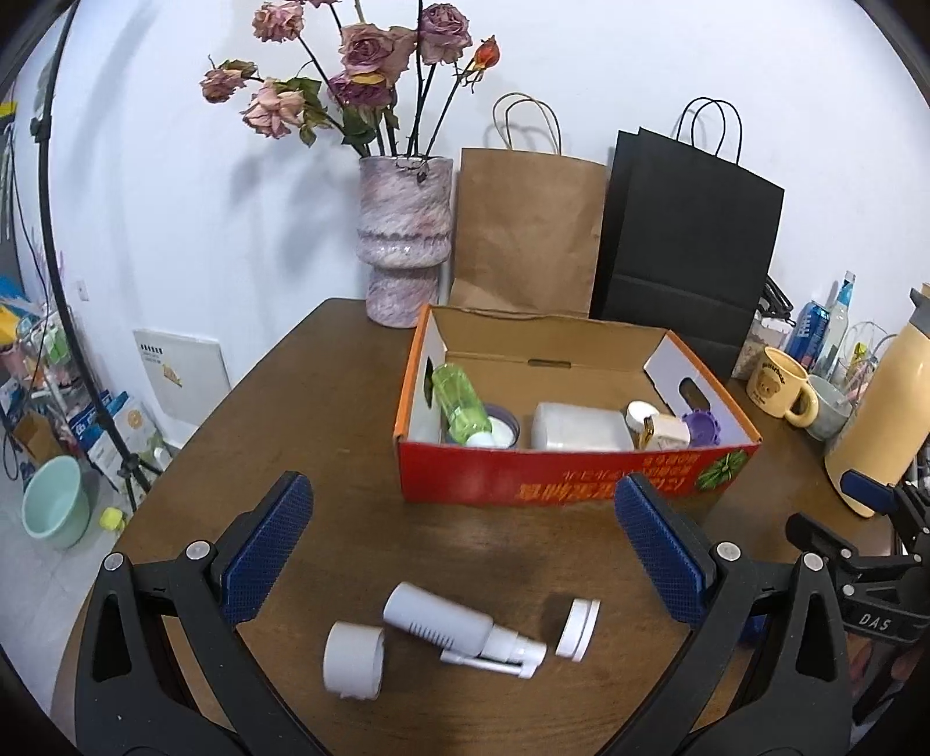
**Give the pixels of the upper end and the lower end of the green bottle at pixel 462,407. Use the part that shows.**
441,365 and 482,450

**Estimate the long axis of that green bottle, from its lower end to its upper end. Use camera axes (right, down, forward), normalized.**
[-0.34, -0.62, 0.70]

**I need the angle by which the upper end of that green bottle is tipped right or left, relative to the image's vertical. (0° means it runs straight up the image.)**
Left by 26 deg

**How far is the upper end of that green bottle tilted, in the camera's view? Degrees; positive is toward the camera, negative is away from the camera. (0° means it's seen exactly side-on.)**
-42

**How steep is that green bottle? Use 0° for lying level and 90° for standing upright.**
5 deg

